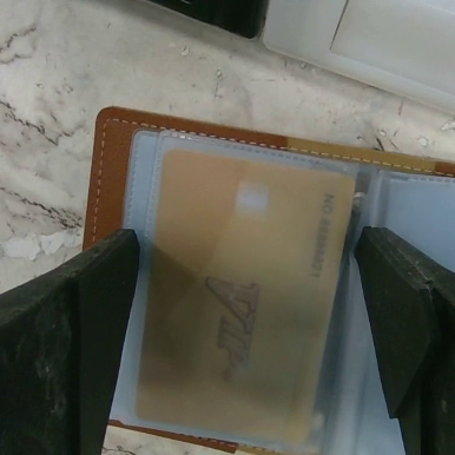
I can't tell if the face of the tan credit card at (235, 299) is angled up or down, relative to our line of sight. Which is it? down
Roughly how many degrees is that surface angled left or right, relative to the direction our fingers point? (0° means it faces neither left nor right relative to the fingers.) 4° left
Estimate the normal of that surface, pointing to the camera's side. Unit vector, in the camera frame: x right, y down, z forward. (-0.13, 0.26, -0.96)
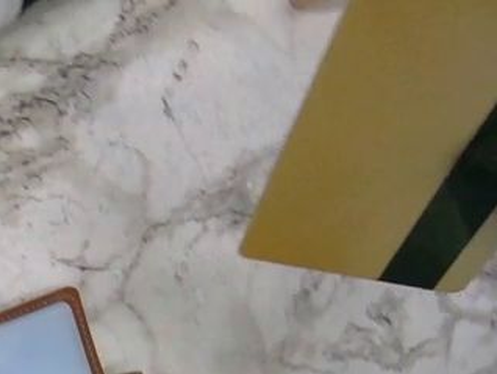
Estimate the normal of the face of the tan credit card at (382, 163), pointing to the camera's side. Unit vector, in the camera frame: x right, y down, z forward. (0.02, 0.45, -0.89)
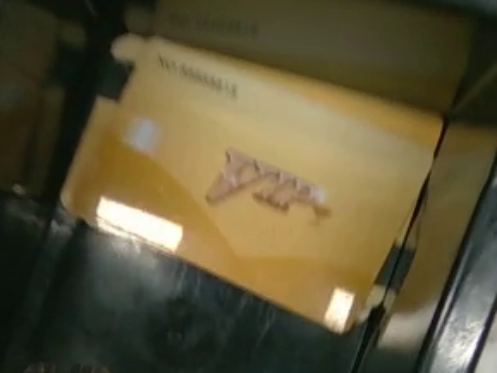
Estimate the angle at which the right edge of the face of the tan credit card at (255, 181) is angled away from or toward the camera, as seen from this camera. 2° toward the camera
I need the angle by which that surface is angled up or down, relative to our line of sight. 7° up
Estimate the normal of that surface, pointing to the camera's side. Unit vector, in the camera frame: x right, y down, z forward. (-0.04, -0.12, -0.99)
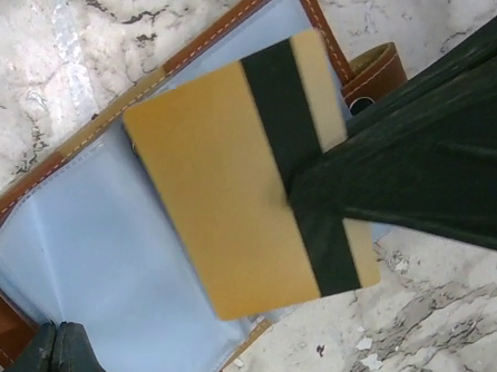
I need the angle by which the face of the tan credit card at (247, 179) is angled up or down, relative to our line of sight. 19° down
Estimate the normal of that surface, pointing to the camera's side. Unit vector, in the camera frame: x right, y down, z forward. (0.10, 0.33, -0.94)
